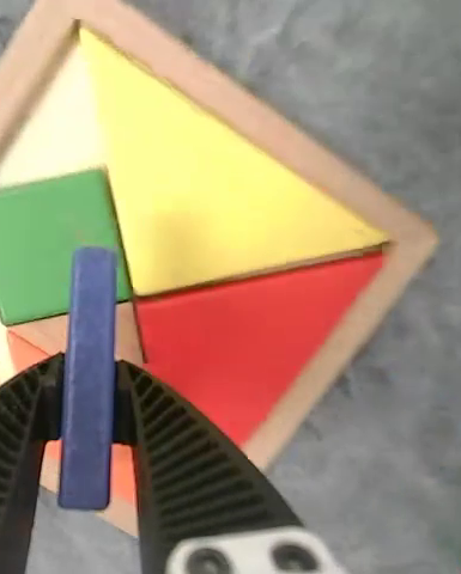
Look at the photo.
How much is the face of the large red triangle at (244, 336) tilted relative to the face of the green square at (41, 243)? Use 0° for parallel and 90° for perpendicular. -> 2 deg
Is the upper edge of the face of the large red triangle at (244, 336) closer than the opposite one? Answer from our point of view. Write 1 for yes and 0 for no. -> 1
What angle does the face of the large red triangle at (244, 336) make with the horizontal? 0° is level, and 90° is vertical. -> 2 deg
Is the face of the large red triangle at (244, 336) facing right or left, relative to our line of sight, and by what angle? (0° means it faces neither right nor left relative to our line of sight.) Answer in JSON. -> {"direction": "right", "degrees": 15}
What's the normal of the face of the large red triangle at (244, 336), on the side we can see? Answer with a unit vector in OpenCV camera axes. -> (0.22, 0.20, -0.96)
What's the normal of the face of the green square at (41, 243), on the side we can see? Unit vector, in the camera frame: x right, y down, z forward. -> (0.23, 0.17, -0.96)
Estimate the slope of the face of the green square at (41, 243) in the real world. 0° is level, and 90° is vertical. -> 0 deg
